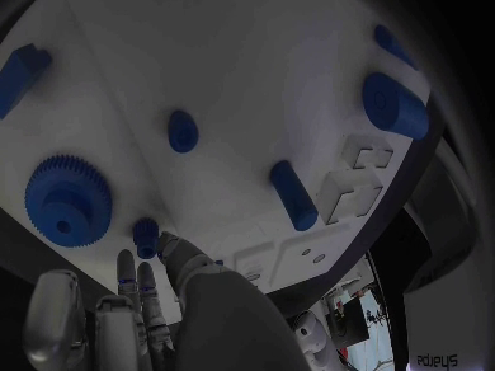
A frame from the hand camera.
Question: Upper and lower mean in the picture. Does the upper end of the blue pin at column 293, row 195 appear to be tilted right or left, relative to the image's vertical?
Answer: left

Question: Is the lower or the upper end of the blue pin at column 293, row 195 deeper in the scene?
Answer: upper

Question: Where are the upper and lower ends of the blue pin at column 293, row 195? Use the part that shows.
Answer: column 275, row 165 and column 310, row 227

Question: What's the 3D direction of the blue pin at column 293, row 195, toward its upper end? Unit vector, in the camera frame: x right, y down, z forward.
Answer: x=-0.39, y=-0.64, z=0.66

